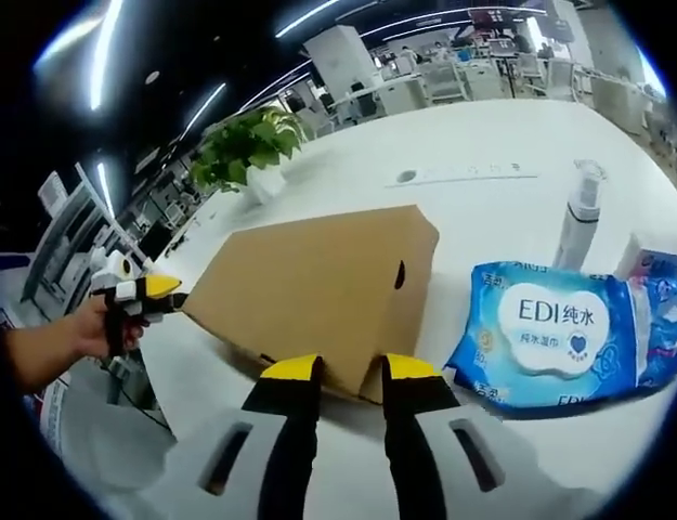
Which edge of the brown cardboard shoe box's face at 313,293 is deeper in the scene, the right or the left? The left edge
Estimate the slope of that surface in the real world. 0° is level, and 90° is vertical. 5°
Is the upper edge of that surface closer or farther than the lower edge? Farther
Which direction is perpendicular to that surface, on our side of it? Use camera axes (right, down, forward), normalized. [-0.47, -0.58, -0.67]
